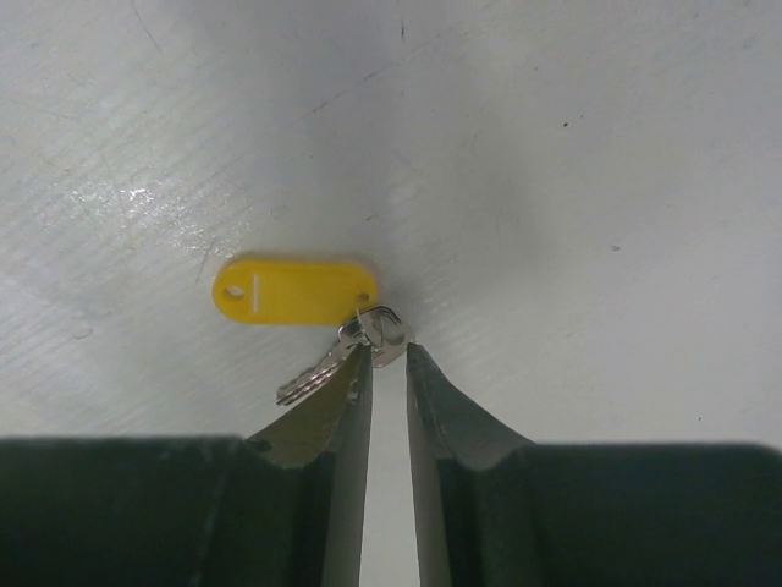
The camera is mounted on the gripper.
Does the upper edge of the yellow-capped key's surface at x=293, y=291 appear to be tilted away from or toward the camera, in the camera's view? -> Toward.
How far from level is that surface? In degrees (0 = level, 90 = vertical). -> 1 degree.
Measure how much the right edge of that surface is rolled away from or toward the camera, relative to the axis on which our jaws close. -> Away by 12 degrees.
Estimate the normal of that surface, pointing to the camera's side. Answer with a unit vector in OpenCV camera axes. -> x=0.21, y=0.45, z=-0.87
